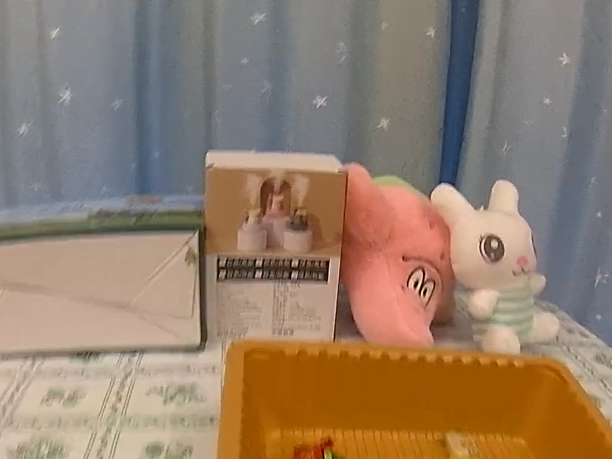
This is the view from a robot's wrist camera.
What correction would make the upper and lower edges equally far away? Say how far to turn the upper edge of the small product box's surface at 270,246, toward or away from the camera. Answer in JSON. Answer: {"turn": "away", "degrees": 14}
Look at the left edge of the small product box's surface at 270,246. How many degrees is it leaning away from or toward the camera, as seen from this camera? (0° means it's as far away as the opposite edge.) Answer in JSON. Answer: {"direction": "toward", "degrees": 5}
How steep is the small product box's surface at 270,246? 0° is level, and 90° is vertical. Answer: 88°
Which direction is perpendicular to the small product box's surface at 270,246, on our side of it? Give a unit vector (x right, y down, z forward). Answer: (0.14, 0.22, -0.97)
